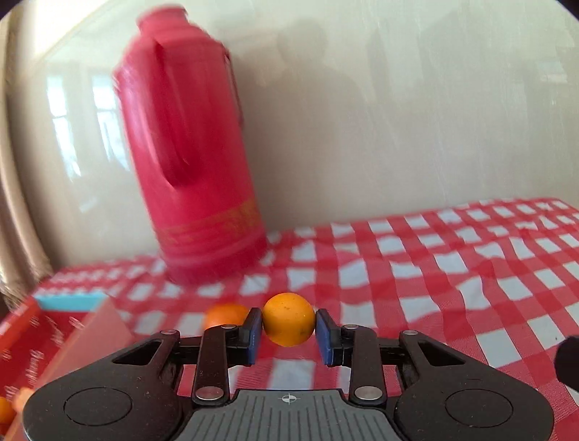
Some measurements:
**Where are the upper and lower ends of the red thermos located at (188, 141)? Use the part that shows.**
(167, 5) and (225, 278)

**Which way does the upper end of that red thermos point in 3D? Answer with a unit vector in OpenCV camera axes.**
x=-0.15, y=-0.92, z=-0.37

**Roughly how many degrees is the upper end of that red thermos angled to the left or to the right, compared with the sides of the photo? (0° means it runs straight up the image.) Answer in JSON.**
{"direction": "left", "degrees": 12}

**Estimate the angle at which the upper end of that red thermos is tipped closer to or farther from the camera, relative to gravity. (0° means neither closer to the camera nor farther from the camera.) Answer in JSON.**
{"direction": "closer", "degrees": 2}

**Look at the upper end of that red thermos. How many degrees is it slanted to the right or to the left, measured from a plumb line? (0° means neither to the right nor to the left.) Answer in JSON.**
{"direction": "right", "degrees": 2}

